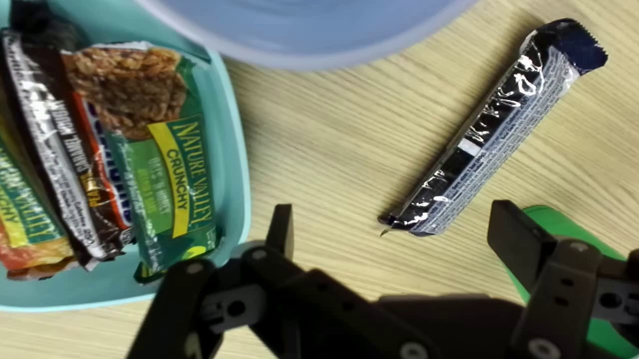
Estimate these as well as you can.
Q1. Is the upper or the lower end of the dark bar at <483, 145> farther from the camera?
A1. the lower end

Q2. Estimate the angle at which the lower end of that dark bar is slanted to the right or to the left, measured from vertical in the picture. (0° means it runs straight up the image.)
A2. to the left by 40°

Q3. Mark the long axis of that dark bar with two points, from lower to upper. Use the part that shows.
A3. <403, 241> and <584, 25>

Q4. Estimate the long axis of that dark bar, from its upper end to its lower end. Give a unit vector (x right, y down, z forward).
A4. (-0.47, 0.76, 0.44)

